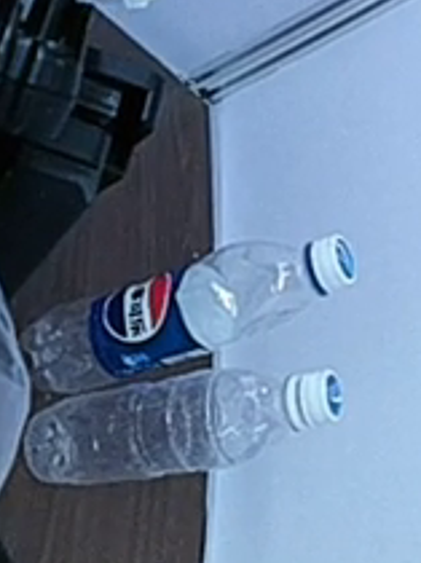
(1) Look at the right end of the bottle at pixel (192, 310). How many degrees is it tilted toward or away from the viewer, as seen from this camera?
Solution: Toward the viewer by 26°
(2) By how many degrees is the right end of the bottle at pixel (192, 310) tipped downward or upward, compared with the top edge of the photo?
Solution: Upward by 19°
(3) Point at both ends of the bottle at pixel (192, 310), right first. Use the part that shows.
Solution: (352, 251) and (28, 362)
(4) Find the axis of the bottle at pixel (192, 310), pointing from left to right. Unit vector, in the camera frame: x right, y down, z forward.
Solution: (0.87, -0.29, -0.39)
